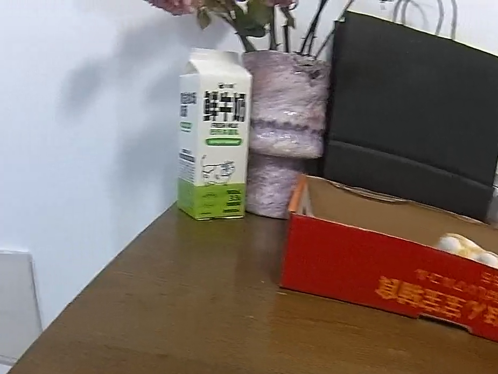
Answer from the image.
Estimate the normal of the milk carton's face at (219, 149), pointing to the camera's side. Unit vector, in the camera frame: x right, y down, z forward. x=0.48, y=0.21, z=-0.85
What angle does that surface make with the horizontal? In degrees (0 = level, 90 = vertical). 90°
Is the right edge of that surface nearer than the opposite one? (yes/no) No
